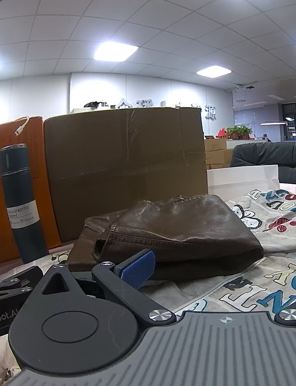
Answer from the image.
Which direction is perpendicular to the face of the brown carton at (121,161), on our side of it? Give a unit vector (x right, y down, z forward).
x=0.32, y=0.07, z=-0.94
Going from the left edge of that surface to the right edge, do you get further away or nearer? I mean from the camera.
further away
